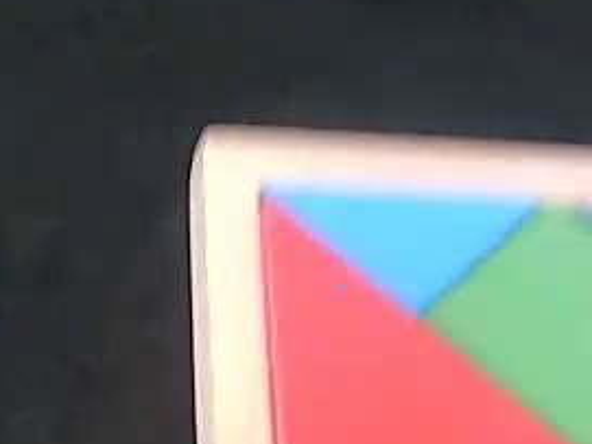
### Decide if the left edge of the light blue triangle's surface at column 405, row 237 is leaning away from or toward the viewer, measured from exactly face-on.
Toward.

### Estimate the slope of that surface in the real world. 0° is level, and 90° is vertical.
1°.

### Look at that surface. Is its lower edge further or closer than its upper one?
Closer.

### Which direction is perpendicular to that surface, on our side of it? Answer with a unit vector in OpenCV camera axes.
x=0.36, y=-0.50, z=-0.79

